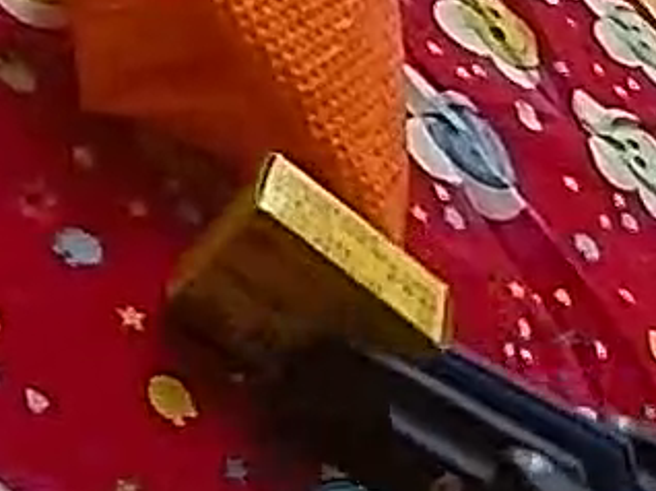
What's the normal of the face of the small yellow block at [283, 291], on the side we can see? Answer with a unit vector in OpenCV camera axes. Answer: (-0.12, 0.60, -0.79)
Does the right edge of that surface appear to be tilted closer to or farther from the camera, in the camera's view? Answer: closer
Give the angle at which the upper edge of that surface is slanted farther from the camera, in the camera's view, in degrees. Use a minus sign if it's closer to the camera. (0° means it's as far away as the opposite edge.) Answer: -39
